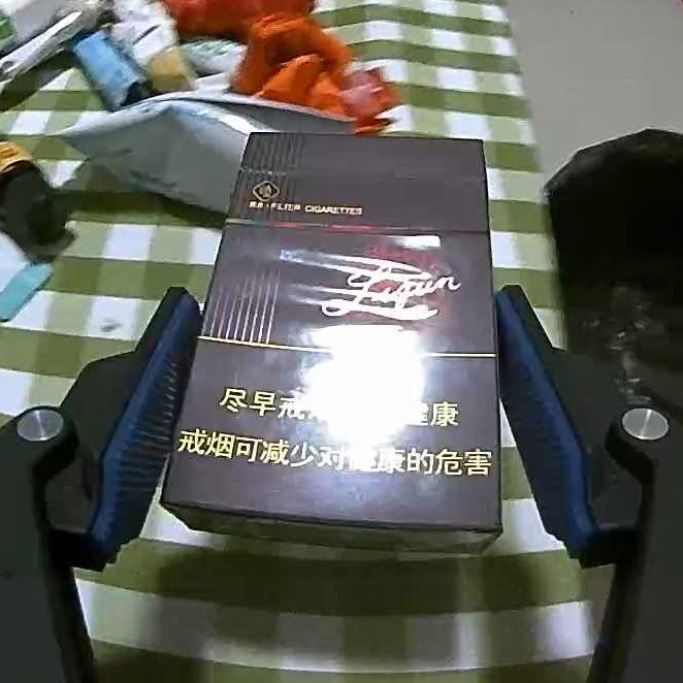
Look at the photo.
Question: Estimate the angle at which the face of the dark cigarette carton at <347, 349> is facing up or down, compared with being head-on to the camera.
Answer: up by 30 degrees

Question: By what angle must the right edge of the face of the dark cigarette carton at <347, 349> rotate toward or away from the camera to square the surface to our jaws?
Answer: turn it away from the camera by 3 degrees

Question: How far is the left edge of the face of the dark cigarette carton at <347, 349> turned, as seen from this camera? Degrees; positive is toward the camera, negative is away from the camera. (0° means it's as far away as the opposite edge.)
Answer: -3

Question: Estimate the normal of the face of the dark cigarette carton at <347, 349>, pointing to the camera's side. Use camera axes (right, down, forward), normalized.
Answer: x=-0.05, y=-0.50, z=-0.86

